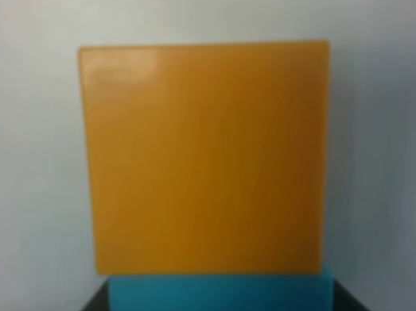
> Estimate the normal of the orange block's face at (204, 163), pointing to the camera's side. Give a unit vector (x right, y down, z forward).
x=-0.01, y=0.22, z=-0.98
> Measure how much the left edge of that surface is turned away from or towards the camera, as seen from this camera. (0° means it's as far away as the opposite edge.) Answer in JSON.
{"direction": "away", "degrees": 1}
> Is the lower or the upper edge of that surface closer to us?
The upper edge.
